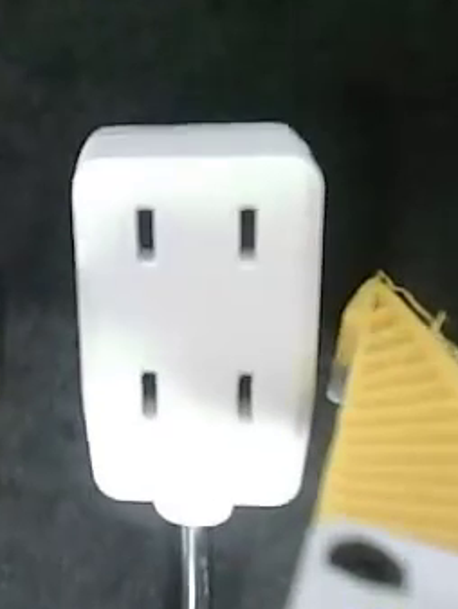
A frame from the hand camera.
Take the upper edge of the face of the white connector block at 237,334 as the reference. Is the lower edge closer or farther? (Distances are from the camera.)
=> farther
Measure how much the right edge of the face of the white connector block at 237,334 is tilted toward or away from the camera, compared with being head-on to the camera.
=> 0 degrees
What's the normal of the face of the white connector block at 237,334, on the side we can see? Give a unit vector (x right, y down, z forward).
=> [-0.01, 0.43, -0.90]
